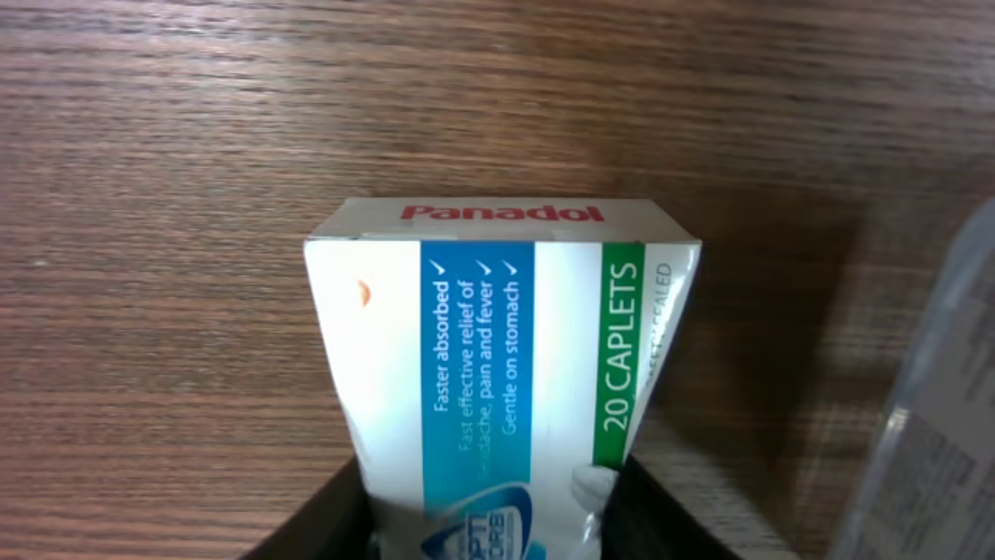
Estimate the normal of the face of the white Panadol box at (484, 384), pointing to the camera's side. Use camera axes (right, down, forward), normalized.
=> x=0.01, y=0.27, z=-0.96
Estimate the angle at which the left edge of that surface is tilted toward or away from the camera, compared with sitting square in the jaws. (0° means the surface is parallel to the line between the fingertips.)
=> toward the camera by 1 degree
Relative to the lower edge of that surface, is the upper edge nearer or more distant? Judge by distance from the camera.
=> nearer
